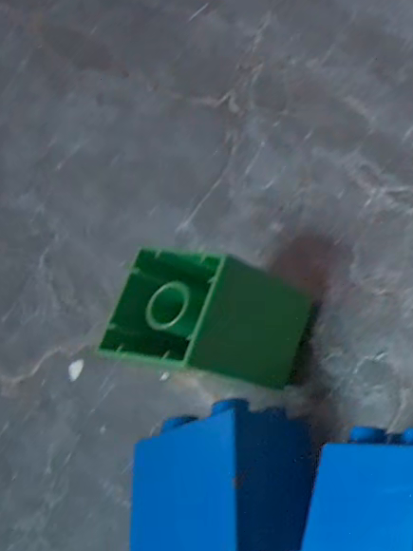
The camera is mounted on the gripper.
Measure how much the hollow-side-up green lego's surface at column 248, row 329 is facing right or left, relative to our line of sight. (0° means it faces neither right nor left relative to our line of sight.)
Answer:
47 degrees right.
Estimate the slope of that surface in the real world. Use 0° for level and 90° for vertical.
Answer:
88 degrees.
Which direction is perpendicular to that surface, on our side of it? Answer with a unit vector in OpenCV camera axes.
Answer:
x=0.70, y=0.09, z=-0.71
